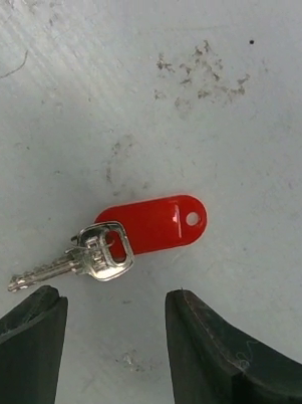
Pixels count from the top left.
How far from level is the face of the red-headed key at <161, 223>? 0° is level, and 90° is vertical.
0 degrees
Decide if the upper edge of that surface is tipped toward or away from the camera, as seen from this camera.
toward
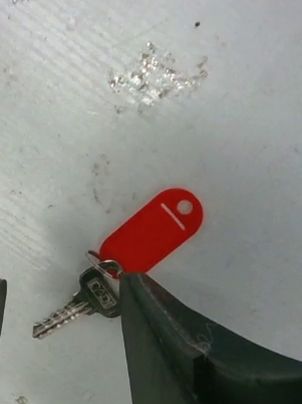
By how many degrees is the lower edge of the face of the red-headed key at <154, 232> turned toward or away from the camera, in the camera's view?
away by 12 degrees
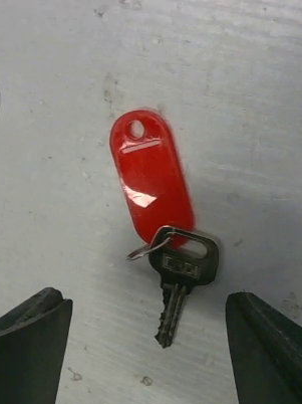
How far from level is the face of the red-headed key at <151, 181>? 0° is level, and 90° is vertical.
2 degrees
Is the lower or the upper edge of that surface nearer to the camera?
upper
